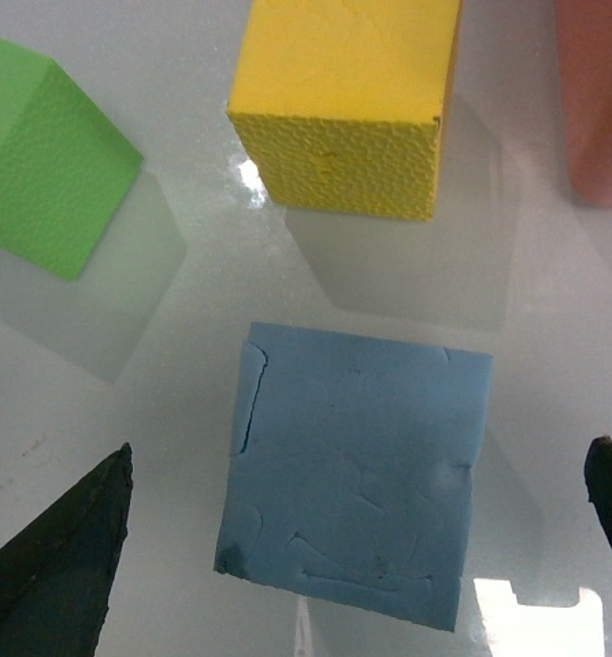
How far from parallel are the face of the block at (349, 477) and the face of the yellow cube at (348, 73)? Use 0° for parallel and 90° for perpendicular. 3°
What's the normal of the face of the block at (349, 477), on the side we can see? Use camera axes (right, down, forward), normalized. x=-0.17, y=-0.26, z=-0.95
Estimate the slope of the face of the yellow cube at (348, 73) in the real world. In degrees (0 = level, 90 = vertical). 0°
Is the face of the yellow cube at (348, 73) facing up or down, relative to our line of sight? up
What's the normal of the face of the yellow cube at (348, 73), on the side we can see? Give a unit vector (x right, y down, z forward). x=-0.17, y=-0.21, z=-0.96
